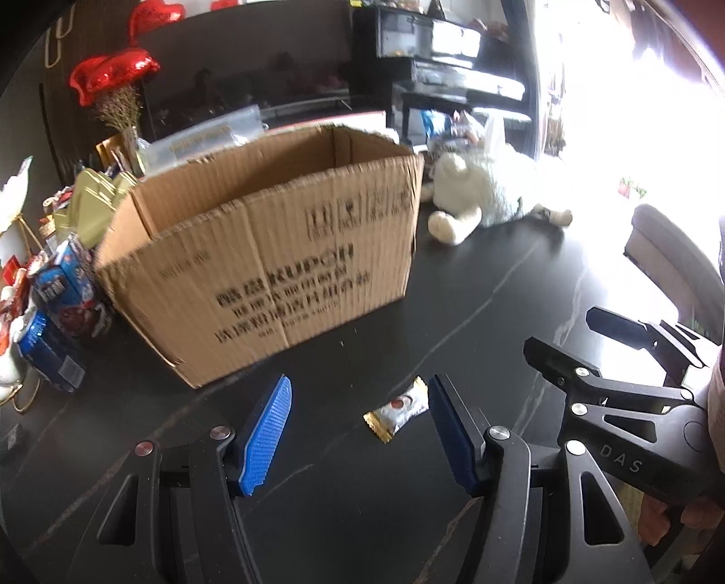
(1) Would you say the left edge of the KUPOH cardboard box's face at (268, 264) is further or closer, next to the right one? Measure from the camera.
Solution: Closer
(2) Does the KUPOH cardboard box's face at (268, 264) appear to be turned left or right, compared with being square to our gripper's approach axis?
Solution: Right
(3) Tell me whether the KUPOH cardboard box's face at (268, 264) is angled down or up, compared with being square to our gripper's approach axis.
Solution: Down
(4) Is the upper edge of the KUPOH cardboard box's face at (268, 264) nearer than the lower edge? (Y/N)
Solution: Y
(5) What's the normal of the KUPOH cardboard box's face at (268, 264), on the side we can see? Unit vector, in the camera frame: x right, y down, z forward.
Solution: [0.50, 0.64, -0.58]
